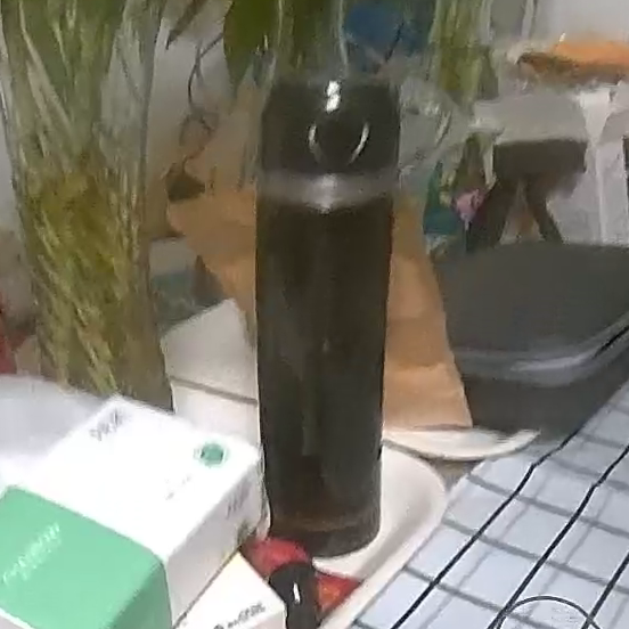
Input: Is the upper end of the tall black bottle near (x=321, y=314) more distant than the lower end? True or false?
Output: False
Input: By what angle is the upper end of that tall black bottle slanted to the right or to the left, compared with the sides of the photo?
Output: Right by 2 degrees
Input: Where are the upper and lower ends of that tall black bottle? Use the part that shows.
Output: (x=337, y=75) and (x=320, y=555)
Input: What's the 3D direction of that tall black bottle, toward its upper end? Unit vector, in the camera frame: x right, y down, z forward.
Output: x=0.01, y=-0.93, z=-0.38
